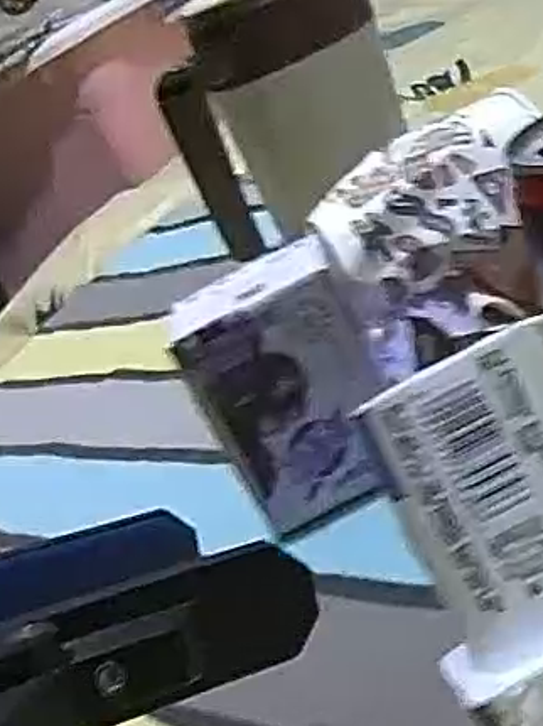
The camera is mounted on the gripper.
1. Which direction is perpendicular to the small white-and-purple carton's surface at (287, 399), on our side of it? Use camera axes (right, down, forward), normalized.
[0.11, 0.39, -0.91]
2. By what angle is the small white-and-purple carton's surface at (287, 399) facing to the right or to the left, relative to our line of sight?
right by 8°
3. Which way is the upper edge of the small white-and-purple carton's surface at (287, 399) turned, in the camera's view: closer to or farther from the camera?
closer
